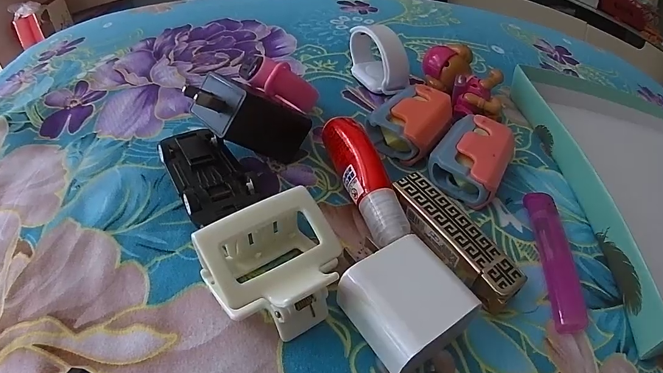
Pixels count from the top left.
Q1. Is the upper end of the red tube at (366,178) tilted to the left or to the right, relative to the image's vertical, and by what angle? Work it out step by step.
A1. Ends: upper (334,117); lower (395,241)
Result: 26° to the left.

